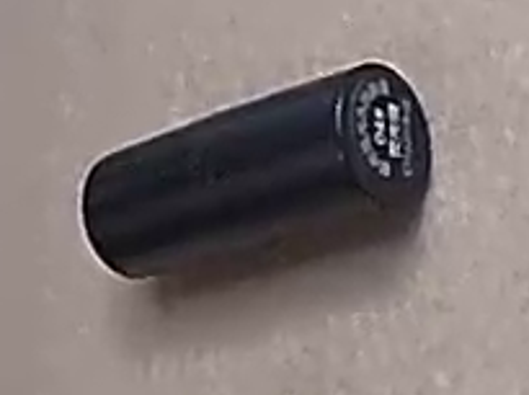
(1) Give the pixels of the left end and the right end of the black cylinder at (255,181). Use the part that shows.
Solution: (83,232) and (429,131)
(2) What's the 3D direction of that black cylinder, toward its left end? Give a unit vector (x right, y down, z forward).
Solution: [-0.72, 0.20, 0.67]
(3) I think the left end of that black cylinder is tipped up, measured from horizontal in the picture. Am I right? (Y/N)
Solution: N
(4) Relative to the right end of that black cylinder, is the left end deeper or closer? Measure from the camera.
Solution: Deeper
